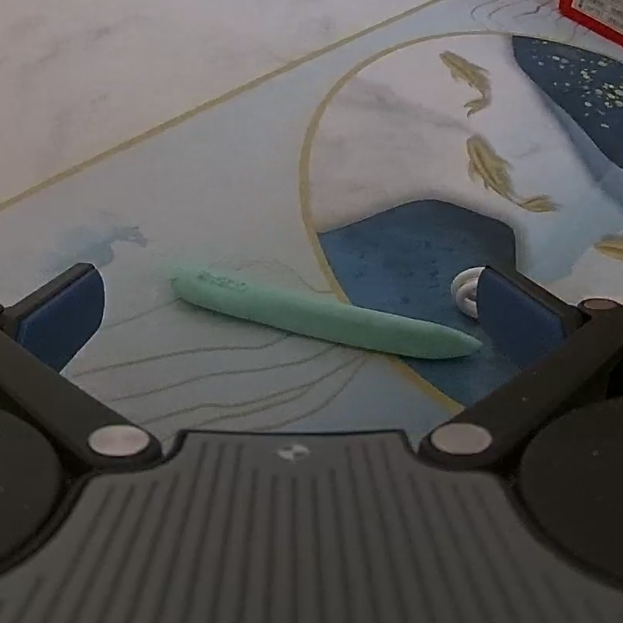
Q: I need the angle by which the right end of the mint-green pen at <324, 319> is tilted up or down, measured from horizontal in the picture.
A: 13 degrees down
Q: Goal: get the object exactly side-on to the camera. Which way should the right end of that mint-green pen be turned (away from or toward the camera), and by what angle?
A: turn it 6 degrees away from the camera
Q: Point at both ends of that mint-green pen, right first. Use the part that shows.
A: <479, 352> and <170, 278>
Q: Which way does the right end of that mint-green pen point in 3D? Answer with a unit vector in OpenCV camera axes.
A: [0.96, 0.24, -0.11]
